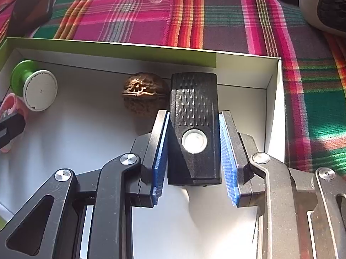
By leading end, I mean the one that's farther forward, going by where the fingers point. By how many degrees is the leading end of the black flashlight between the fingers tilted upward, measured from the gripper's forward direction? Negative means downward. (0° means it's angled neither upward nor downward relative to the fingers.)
38
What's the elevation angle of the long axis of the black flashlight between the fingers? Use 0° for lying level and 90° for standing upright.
0 degrees
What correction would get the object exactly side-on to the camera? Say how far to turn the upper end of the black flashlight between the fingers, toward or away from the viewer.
turn it toward the viewer by 21 degrees
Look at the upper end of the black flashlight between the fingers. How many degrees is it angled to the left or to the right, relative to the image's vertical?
0 degrees
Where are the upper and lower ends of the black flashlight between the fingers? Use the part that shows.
(194, 71) and (193, 186)
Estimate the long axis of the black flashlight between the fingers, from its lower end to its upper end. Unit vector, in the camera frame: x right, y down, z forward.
x=0.05, y=-0.94, z=0.33
